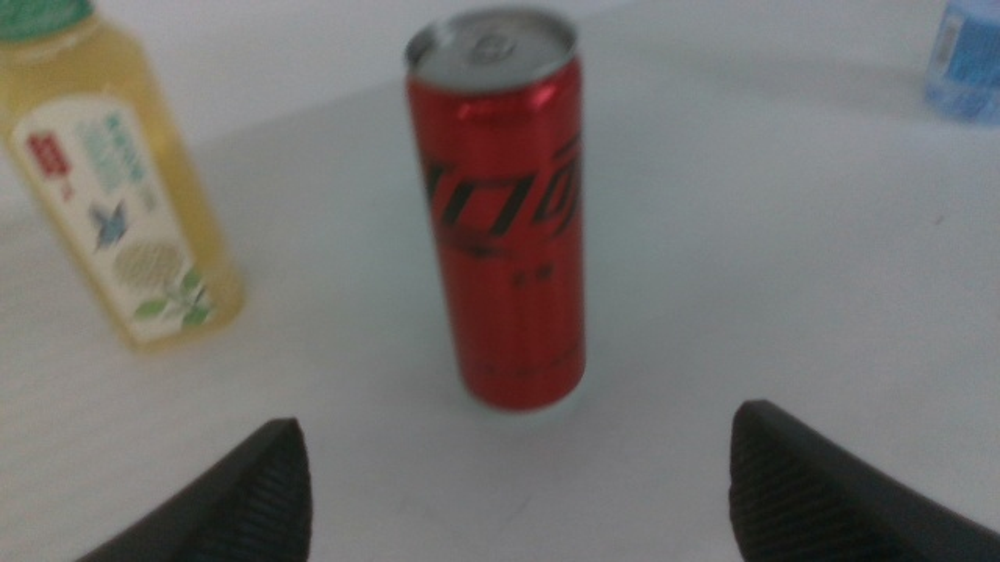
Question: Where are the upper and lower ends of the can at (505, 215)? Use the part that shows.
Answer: (477, 9) and (532, 409)

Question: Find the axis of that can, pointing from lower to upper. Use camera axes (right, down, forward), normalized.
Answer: (-0.12, -0.74, -0.67)

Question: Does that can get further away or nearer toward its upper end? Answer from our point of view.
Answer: nearer

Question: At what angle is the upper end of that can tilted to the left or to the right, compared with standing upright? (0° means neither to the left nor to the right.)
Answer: 0°

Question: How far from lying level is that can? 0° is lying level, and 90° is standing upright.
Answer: 88°

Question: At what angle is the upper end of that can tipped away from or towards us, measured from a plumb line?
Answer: 2° towards us

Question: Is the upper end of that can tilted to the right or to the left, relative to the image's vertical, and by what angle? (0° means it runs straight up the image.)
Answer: 8° to the left

